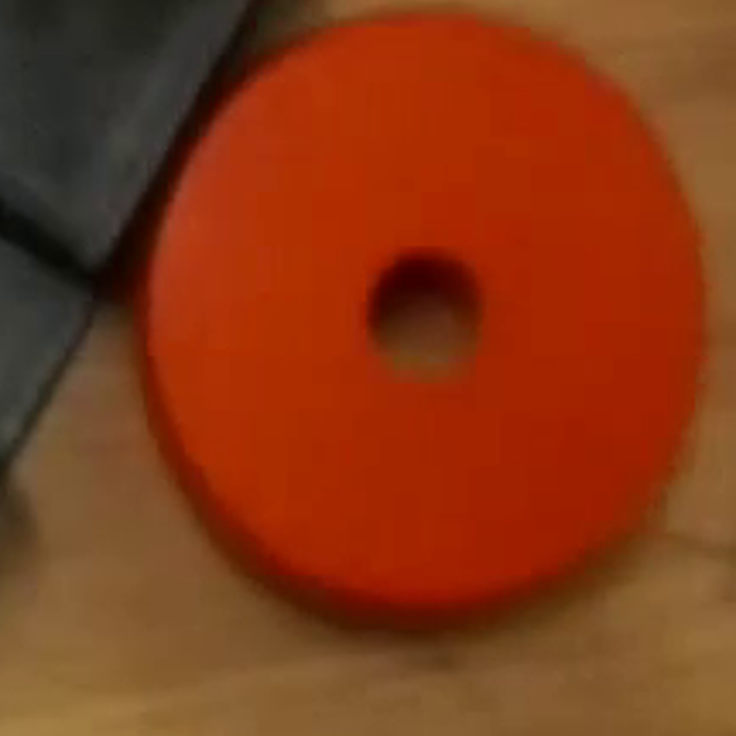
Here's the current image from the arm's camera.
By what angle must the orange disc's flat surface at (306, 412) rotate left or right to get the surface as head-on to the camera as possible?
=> Turn it 7 deg left.
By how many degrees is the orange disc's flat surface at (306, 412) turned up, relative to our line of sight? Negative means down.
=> 4
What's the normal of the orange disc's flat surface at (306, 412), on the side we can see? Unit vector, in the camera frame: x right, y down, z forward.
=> x=0.14, y=-0.08, z=-0.99
